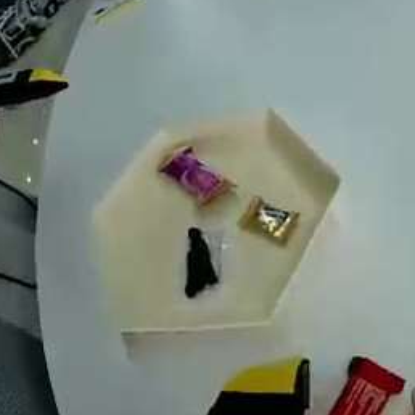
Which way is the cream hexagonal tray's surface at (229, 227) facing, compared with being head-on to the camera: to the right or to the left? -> left
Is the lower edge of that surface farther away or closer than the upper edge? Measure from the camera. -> closer
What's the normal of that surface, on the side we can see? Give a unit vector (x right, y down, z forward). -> [-0.37, -0.56, -0.74]
